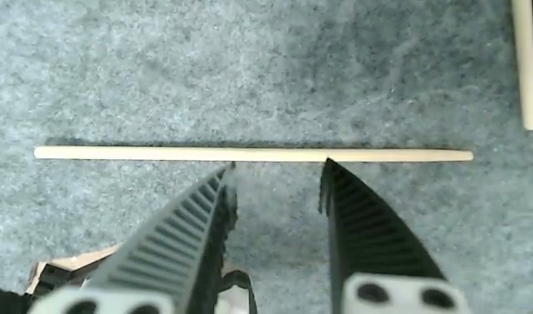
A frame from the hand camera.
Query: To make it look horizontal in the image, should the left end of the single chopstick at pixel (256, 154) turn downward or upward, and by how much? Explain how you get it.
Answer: Ends: left (34, 152); right (473, 157)
Result: Turn it down by 1 degree.
